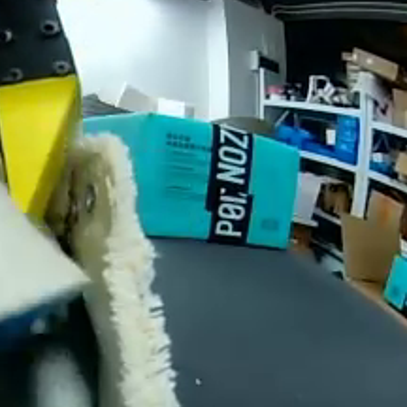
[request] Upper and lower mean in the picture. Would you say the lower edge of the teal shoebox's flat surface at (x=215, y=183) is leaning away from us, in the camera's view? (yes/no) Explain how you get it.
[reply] Normal (right, down, forward): (0.49, 0.20, -0.85)
Result: Yes.
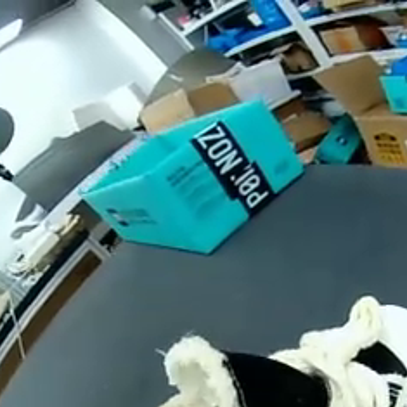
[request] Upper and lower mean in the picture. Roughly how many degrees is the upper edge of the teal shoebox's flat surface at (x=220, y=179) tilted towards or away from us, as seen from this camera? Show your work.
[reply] Normal (right, down, forward): (0.51, 0.00, -0.86)
Result: Away from us by 3°.
